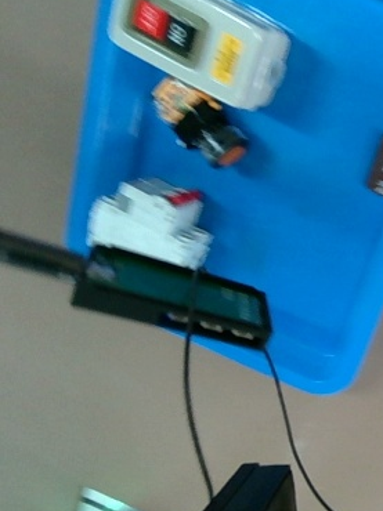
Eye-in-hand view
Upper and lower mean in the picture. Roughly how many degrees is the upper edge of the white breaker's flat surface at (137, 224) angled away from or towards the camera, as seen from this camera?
Towards by 17°.
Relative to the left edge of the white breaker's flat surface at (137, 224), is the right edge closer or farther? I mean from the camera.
Closer.
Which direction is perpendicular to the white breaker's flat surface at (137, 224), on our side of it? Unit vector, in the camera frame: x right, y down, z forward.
x=-0.48, y=0.29, z=-0.83
